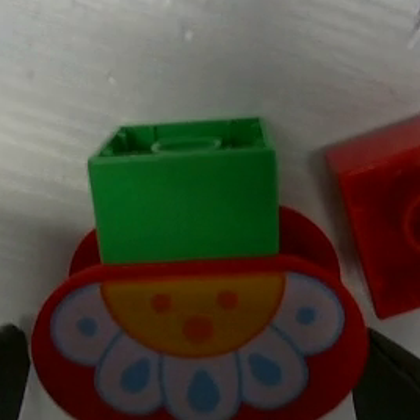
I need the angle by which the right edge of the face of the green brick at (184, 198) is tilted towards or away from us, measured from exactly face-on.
towards us by 3 deg
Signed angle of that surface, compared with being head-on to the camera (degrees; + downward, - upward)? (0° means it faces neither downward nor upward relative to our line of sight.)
15
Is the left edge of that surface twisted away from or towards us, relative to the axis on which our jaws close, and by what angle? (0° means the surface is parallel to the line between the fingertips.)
0 deg
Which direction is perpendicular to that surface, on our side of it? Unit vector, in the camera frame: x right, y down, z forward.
(-0.01, 0.28, -0.96)
